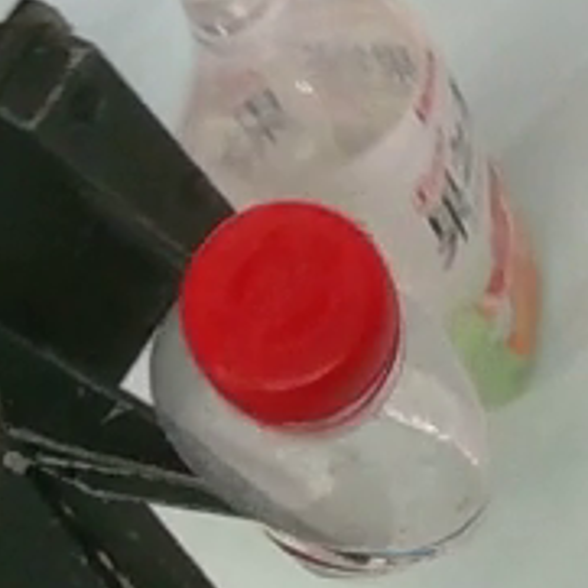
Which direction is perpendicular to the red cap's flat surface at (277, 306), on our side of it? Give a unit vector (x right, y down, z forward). x=-0.21, y=-0.33, z=-0.92
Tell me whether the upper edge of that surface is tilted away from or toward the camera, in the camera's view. away
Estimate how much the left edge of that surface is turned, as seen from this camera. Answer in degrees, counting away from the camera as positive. 14
